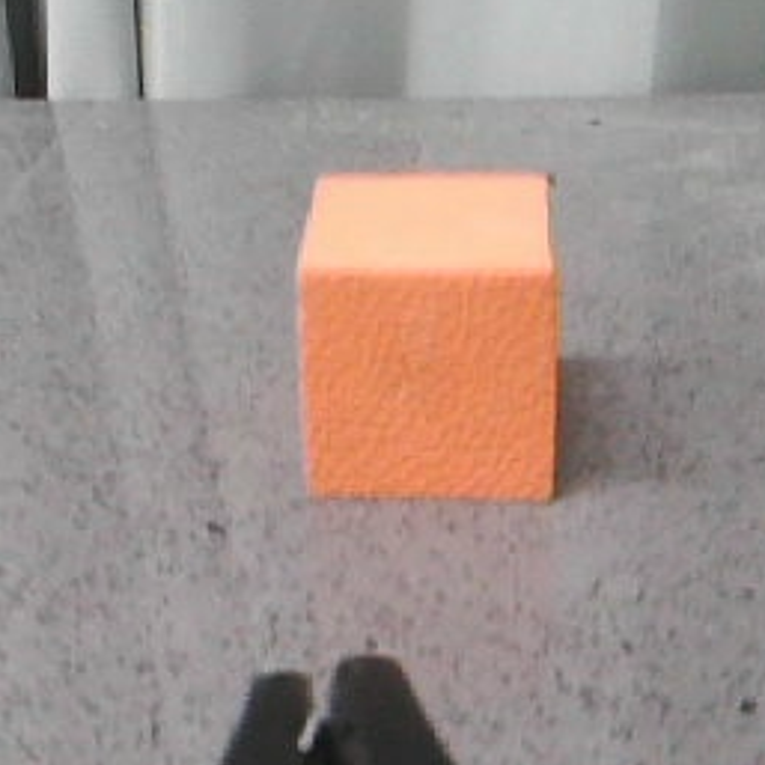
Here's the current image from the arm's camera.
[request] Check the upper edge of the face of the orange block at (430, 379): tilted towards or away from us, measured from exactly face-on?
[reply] towards
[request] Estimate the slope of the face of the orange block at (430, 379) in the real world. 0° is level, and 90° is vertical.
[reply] 89°
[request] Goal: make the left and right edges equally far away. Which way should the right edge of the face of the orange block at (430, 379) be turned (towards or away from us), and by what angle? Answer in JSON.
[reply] {"turn": "away", "degrees": 2}
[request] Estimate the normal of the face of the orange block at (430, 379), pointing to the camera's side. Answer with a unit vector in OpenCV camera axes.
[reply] [-0.06, 0.48, -0.88]
